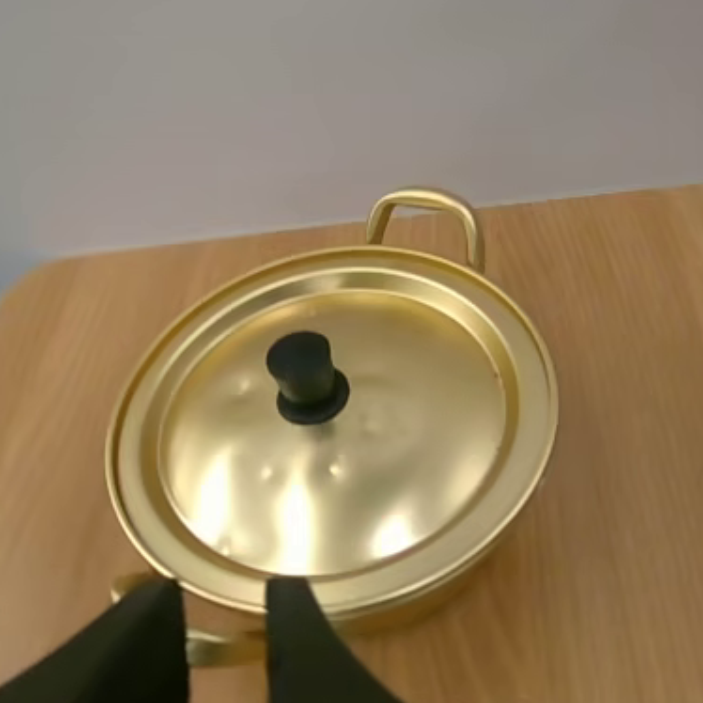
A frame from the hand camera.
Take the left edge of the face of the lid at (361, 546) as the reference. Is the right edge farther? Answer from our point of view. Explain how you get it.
Normal (right, down, forward): [-0.17, -0.67, -0.73]
Result: No
